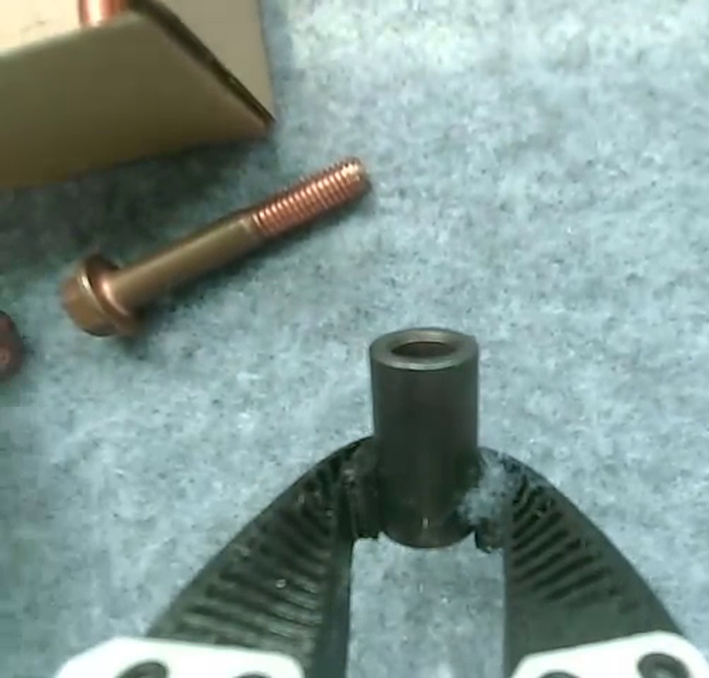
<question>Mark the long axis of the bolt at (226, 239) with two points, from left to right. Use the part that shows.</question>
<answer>(70, 316) and (365, 171)</answer>
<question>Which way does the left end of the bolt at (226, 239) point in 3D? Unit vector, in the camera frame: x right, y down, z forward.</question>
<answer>x=-0.88, y=0.44, z=0.16</answer>
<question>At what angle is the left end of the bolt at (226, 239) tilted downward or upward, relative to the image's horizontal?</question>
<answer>downward by 26 degrees</answer>
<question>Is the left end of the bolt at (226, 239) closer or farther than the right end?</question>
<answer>farther</answer>
